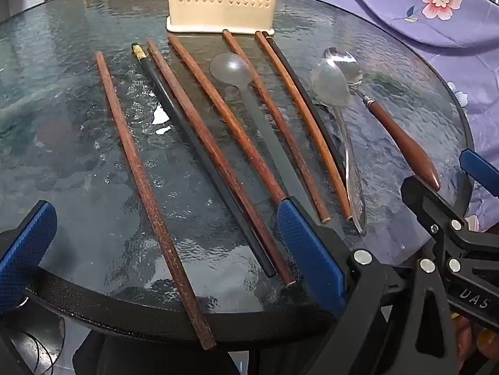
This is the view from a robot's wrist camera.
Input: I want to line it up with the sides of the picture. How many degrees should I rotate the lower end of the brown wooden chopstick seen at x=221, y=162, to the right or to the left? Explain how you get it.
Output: Ends: lower x=290, y=283; upper x=146, y=42
Result: turn it left by 31 degrees
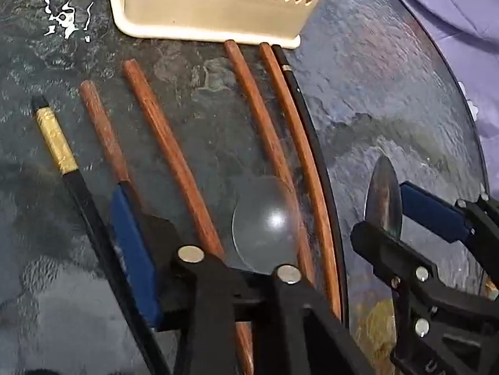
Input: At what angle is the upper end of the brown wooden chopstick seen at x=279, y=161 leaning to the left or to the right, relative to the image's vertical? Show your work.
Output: Ends: upper x=226, y=41; lower x=312, y=286
Result: left by 19 degrees
